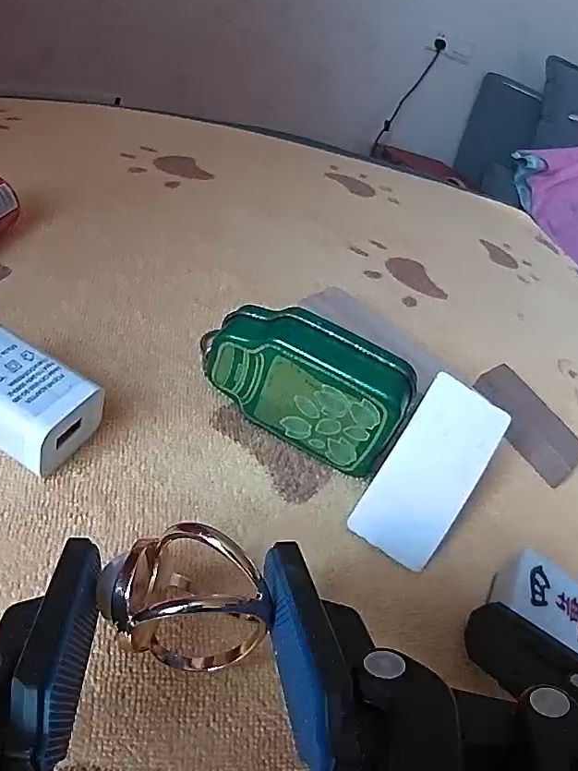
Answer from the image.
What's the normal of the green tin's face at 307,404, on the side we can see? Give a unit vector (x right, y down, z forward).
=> x=-0.39, y=0.57, z=-0.72
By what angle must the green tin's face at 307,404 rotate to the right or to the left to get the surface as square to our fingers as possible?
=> turn it 35 degrees right
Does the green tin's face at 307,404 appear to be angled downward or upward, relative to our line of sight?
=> down
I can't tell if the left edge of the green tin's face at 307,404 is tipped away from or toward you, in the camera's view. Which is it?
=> away
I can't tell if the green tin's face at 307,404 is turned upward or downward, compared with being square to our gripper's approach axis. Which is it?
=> down
